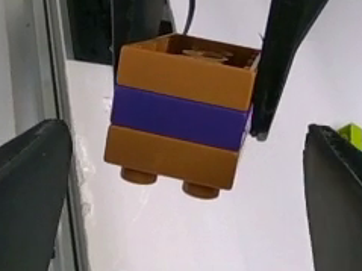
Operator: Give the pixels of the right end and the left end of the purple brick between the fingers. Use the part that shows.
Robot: [245, 132] and [112, 103]
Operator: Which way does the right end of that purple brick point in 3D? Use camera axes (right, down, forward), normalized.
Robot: [0.97, 0.22, -0.12]
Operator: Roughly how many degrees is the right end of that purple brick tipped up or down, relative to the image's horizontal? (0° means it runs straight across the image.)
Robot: Down by 12 degrees.
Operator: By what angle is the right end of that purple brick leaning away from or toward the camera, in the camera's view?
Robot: Toward by 8 degrees.
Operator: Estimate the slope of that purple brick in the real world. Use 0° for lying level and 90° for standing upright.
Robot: 32 degrees.
